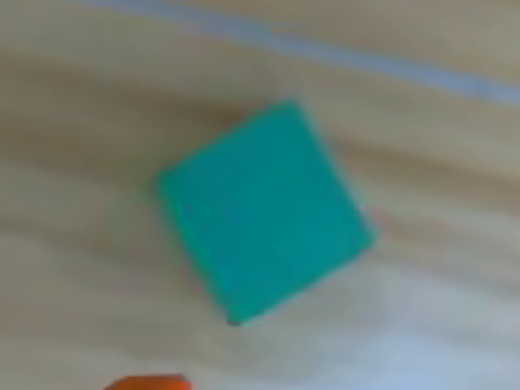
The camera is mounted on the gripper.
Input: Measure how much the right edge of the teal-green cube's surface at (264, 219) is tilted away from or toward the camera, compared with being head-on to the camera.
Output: 0 degrees
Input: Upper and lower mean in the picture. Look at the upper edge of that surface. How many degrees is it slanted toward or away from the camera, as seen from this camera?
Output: Toward the camera by 3 degrees
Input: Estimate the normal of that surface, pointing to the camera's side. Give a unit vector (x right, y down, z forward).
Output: [-0.01, 0.02, -1.00]
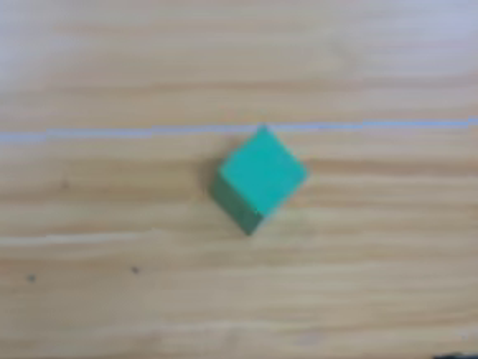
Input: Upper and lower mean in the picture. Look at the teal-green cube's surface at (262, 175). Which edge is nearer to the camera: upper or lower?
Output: The lower edge
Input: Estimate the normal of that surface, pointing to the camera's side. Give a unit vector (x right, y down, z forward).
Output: [0.16, -0.35, -0.92]
